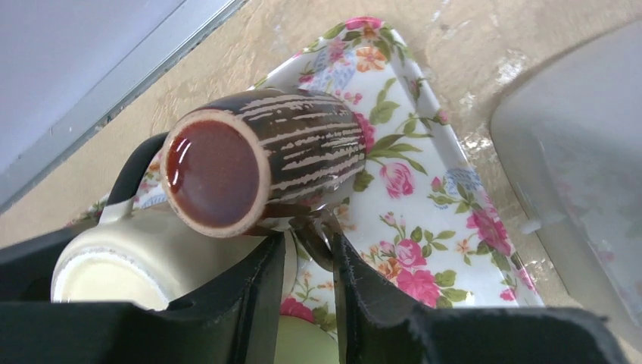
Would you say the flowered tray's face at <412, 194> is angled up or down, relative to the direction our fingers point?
up
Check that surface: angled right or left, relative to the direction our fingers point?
left
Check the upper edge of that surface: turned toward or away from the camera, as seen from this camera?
toward
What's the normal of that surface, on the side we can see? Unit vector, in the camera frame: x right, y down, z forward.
x=-0.31, y=0.18, z=-0.93
